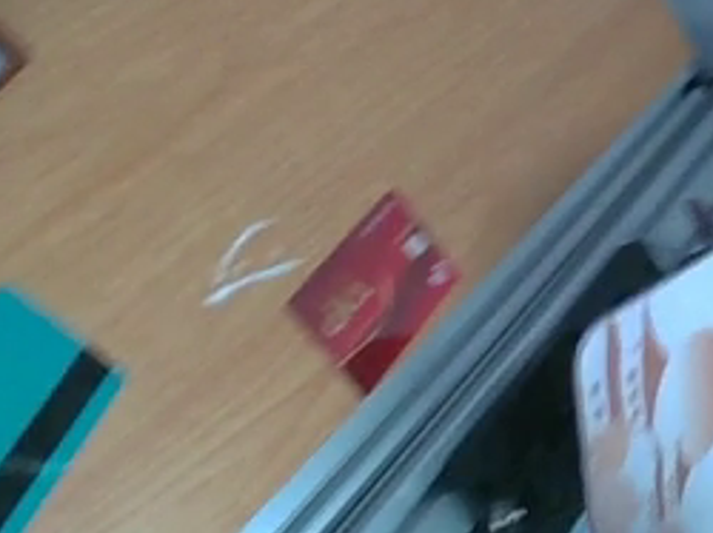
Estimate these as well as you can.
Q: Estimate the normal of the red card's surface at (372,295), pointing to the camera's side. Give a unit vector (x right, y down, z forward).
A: [0.60, -0.21, -0.77]
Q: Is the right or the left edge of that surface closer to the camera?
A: the left edge
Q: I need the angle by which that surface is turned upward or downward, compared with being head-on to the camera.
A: upward by 14 degrees
